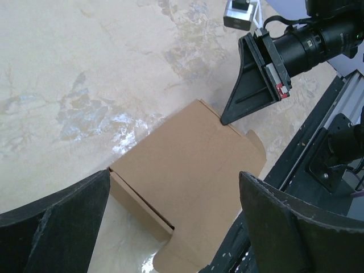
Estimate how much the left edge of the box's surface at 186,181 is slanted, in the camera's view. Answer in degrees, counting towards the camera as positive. 23
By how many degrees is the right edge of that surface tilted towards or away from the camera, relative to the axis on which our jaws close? Away by 20 degrees.
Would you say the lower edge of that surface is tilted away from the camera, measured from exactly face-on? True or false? False.
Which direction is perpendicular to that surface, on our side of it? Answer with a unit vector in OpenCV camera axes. (0.34, -0.53, -0.77)
